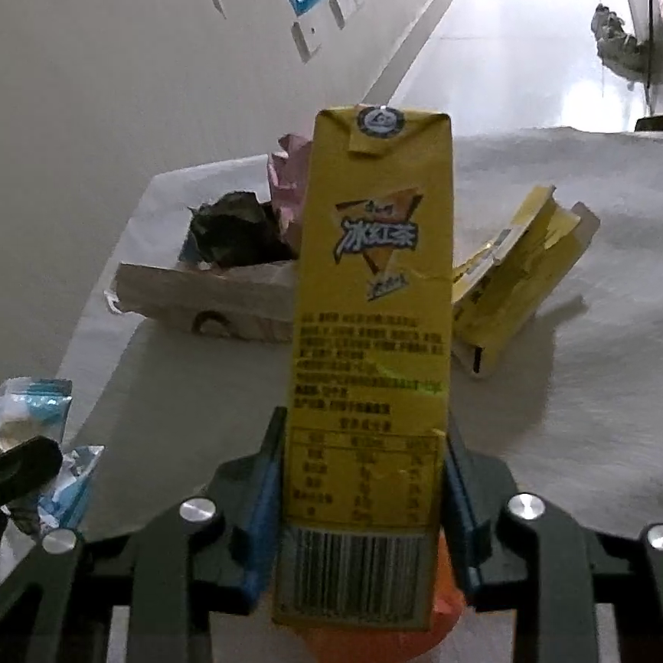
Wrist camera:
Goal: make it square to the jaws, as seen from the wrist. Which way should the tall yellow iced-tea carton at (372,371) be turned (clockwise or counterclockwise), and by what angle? Turn it 4° CCW.
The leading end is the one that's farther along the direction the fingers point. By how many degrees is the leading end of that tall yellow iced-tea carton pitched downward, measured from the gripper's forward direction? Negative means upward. -63
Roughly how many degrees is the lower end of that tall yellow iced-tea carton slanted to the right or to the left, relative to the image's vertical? 3° left.
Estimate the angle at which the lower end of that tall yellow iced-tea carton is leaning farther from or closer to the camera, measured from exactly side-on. 5° closer.
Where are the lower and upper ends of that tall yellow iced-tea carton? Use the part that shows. (355,634) and (385,105)
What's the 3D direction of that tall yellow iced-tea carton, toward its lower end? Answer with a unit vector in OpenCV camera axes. x=-0.07, y=0.99, z=-0.14
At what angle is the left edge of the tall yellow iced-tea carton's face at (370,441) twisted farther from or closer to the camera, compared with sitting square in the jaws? 3° farther.
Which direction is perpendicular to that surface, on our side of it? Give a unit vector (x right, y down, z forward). x=-0.12, y=-0.14, z=-0.98
